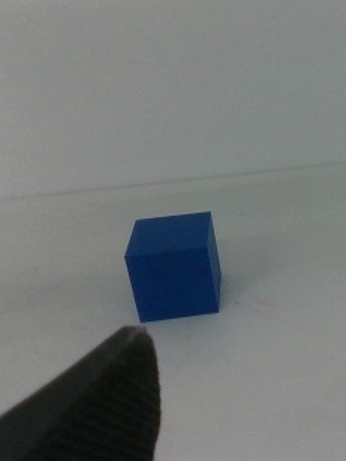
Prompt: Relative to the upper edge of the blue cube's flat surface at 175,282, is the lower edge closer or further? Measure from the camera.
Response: Further.

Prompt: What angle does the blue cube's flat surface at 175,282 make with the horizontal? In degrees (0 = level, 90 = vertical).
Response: 88°.

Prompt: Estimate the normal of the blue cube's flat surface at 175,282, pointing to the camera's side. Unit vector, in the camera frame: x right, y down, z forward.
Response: (-0.03, 0.49, -0.87)

